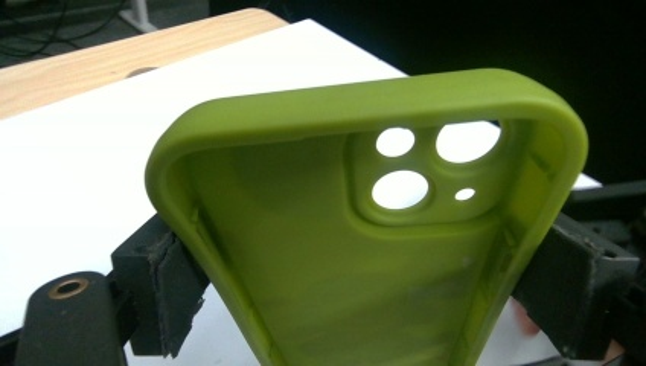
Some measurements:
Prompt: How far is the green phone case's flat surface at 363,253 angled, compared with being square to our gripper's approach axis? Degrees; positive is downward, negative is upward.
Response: 17

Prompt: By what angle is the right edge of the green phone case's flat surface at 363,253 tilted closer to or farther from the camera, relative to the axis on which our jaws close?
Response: 2 deg farther

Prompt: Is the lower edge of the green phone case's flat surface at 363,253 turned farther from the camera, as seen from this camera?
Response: yes

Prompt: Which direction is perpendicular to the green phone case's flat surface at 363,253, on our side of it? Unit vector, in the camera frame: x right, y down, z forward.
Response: x=0.04, y=0.57, z=-0.82

